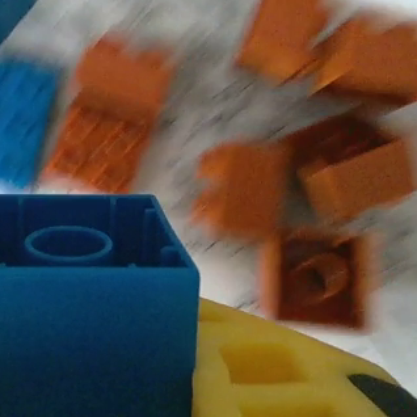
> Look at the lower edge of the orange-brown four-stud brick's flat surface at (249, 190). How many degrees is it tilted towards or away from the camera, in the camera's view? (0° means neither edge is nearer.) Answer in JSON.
{"direction": "towards", "degrees": 3}
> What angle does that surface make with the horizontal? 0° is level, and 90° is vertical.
1°.
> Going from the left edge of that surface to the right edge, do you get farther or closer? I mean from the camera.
Farther.
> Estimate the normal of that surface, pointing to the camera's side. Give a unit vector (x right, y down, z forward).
[0.11, -0.01, -0.99]
